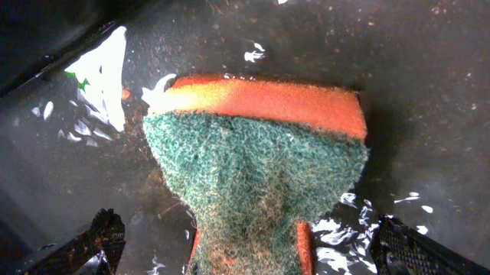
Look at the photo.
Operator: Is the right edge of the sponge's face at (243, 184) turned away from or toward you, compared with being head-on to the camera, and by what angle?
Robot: toward by 7 degrees
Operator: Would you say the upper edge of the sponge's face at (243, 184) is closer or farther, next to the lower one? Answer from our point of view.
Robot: closer
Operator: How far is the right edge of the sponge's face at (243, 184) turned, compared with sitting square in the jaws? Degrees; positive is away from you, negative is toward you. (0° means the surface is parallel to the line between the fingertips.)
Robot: -6
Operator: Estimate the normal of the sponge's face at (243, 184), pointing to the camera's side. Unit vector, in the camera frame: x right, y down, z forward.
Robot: (-0.11, 0.27, -0.96)
